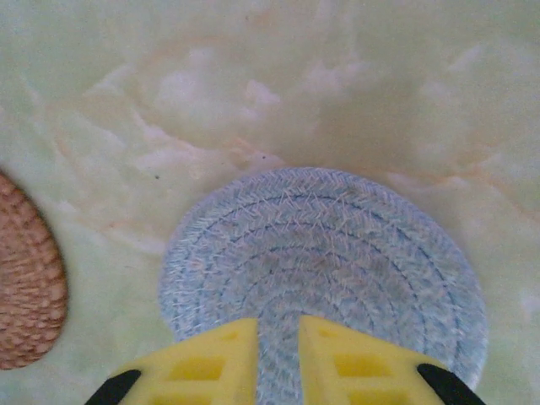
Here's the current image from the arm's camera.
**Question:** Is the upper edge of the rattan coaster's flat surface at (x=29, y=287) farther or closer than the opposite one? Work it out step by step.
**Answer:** Normal (right, down, forward): x=-0.25, y=0.25, z=-0.94
Result: closer

